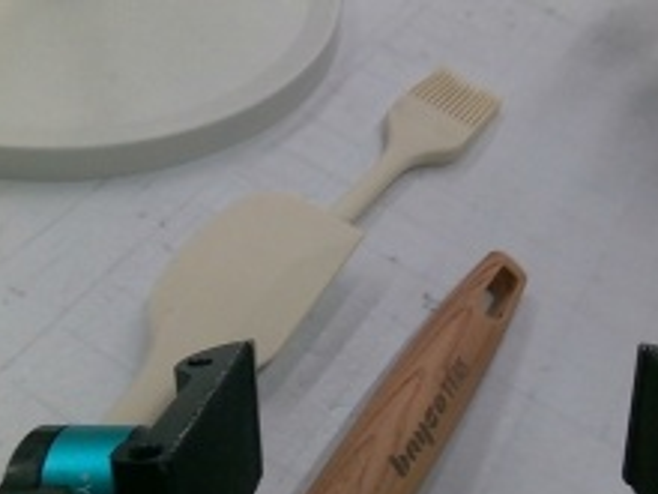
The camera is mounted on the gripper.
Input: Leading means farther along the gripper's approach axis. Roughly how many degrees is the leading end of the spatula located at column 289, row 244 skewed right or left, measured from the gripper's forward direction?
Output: Right by 37 degrees.
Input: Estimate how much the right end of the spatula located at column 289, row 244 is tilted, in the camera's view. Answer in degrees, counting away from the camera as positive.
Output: 41
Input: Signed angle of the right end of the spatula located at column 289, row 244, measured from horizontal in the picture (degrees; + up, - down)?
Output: 39
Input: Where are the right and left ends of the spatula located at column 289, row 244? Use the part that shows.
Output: column 487, row 85 and column 91, row 405
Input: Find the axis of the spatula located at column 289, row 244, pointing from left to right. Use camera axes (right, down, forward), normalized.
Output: (0.60, -0.51, 0.61)
